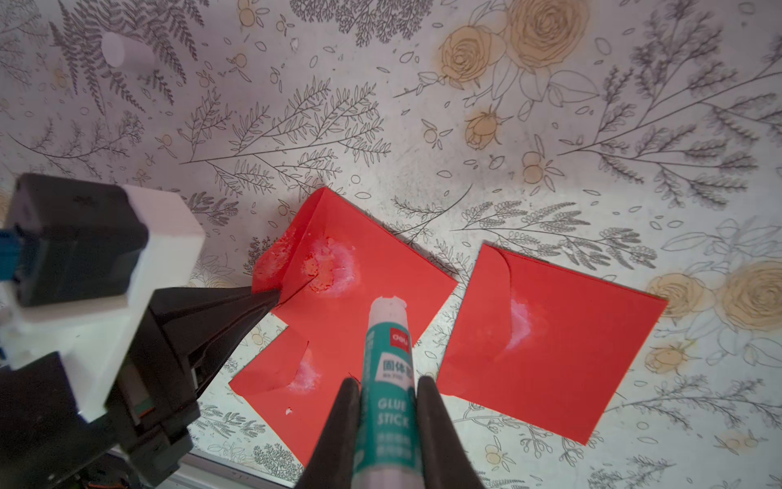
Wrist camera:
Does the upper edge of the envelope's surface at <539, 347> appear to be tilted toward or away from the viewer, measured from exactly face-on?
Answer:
Toward.
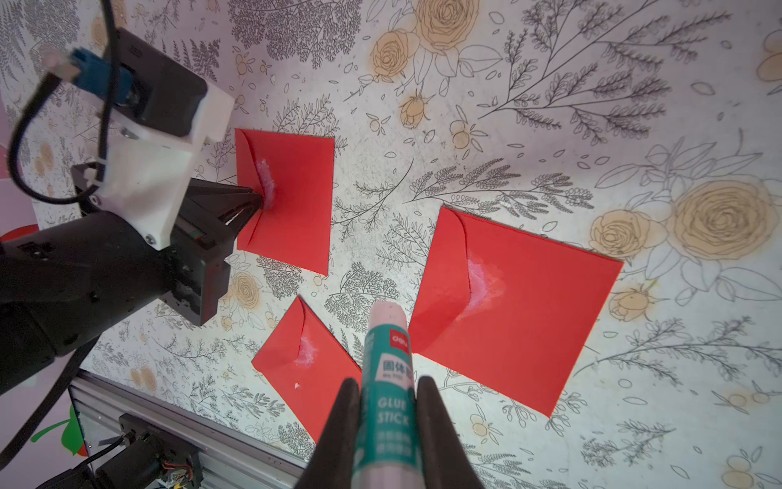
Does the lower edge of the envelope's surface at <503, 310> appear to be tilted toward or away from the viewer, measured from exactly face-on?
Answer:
Away.
